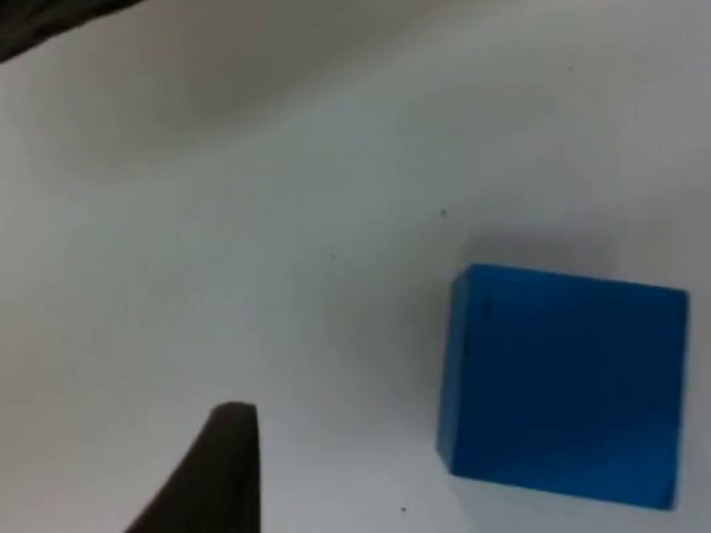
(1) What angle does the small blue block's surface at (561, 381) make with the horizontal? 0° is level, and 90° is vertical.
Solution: 5°
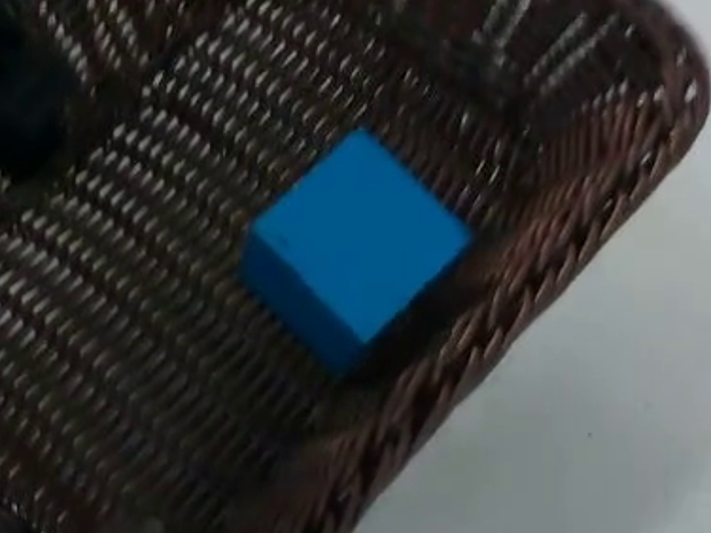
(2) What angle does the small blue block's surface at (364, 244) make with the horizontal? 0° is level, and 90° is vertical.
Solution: 11°
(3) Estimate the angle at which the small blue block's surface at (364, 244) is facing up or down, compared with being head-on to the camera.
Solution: 19° up
